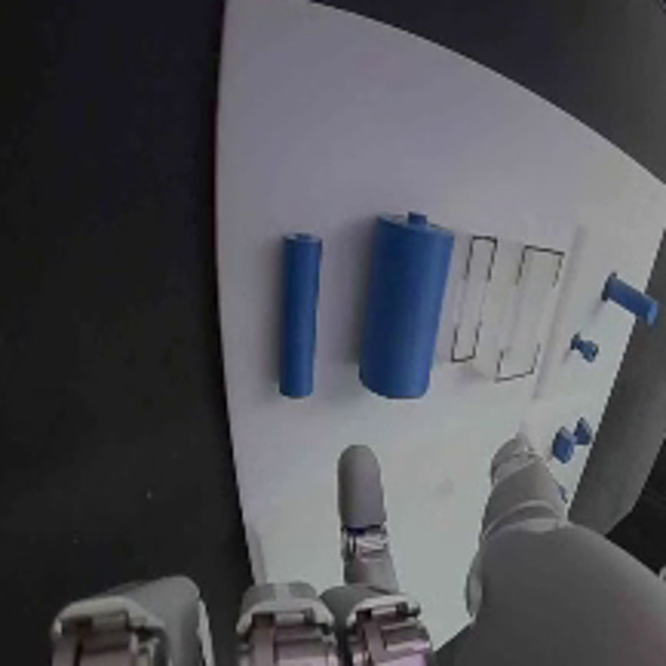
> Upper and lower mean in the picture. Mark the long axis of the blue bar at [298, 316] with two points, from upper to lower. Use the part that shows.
[304, 234] and [296, 397]
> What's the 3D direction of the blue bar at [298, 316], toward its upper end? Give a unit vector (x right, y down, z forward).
(0.08, -0.93, -0.36)
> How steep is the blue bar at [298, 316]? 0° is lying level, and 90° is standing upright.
2 deg
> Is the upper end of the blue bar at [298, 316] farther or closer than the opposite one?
closer
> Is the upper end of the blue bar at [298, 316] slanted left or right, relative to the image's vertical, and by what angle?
right by 3 deg
